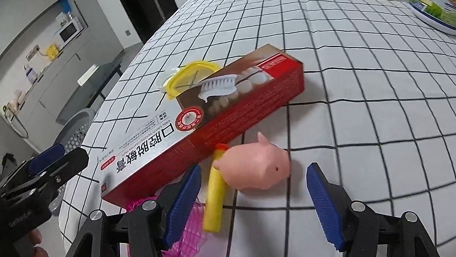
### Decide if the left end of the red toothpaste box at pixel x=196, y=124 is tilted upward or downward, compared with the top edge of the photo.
Down.

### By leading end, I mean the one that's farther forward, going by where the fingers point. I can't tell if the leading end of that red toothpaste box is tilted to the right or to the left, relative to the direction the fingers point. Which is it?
Right.

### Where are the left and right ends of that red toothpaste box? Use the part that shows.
x=101, y=195 and x=298, y=58

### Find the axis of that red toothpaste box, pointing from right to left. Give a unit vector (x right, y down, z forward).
x=-0.82, y=0.57, z=-0.09

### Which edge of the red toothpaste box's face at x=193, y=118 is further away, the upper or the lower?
Upper.

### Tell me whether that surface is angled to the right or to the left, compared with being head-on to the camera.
Left.

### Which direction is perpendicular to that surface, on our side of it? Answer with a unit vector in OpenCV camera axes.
x=-0.30, y=-0.56, z=-0.77

